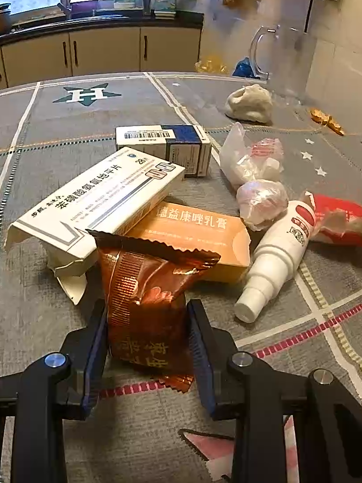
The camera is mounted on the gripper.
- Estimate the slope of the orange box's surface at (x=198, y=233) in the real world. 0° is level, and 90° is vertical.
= 4°
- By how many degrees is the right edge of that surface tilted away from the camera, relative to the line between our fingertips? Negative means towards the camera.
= 2
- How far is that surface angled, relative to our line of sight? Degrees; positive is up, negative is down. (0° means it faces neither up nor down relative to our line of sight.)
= 47
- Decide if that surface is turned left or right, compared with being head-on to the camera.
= right
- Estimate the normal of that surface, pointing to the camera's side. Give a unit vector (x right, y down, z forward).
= (0.13, -0.70, -0.71)
